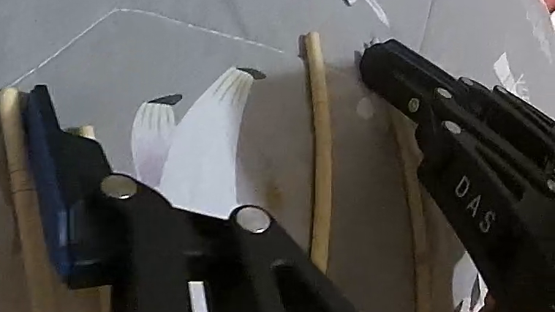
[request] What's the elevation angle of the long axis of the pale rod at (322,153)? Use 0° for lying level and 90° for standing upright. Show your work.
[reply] Ends: lower (317,275); upper (310,32)
Axis, upper to lower (right, down, forward): [0.04, 0.94, -0.33]
Up: [0.60, -0.26, -0.76]
Result: 2°
